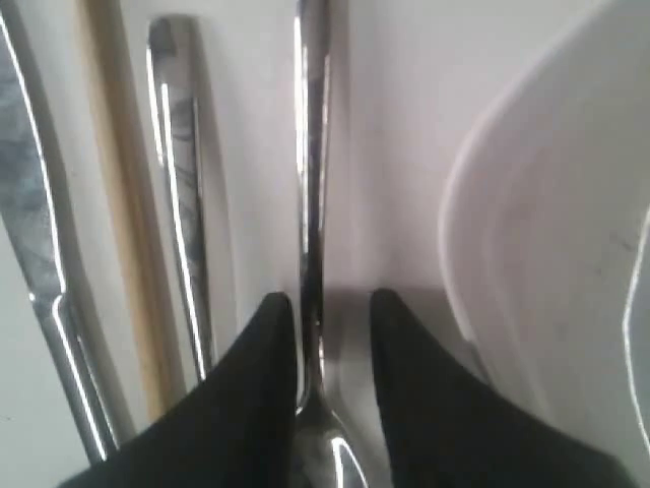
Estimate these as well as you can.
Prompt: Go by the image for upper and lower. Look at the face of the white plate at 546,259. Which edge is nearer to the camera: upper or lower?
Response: upper

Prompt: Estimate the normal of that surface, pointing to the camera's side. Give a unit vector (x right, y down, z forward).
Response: (-0.15, 0.34, -0.93)

